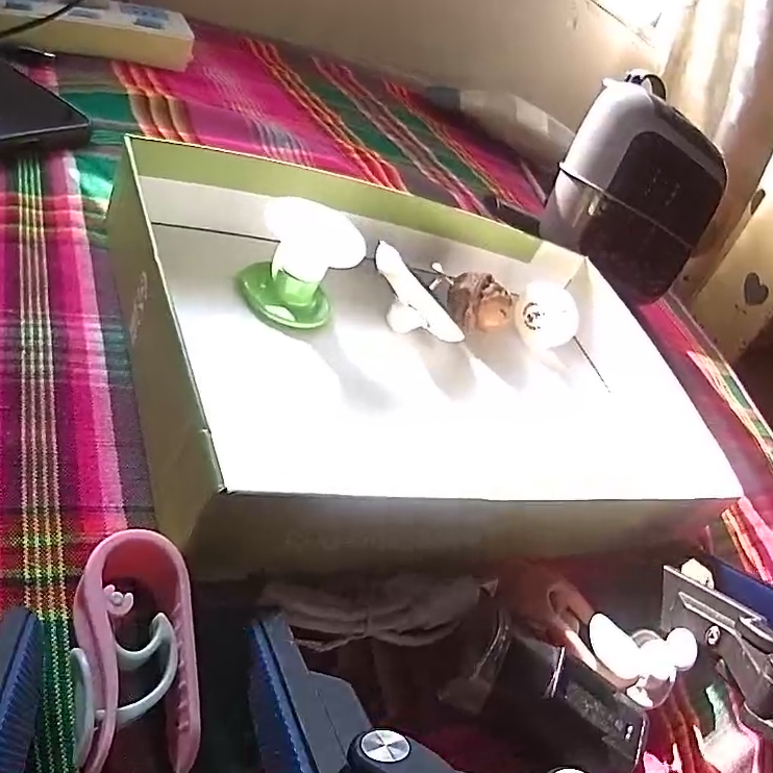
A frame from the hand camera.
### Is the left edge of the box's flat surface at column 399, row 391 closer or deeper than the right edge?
Closer.

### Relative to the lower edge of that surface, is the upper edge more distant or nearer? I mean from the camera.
More distant.

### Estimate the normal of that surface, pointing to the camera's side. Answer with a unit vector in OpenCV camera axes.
[0.49, -0.65, -0.58]

